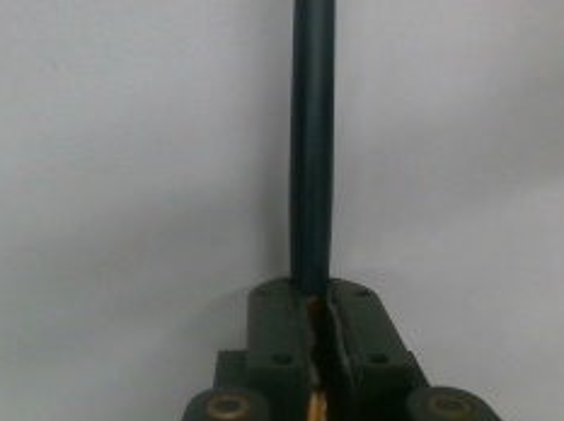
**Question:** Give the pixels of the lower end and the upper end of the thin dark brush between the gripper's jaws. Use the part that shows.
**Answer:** (307,294) and (316,0)

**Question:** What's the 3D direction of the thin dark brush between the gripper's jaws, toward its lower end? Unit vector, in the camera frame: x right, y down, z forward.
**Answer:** x=-0.02, y=0.99, z=0.10

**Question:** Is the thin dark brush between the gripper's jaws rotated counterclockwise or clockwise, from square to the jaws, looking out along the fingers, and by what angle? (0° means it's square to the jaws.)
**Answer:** CW by 1°

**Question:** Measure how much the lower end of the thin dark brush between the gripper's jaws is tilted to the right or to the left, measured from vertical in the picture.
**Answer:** left by 2°

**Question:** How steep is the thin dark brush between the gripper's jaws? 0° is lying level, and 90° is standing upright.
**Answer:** 3°

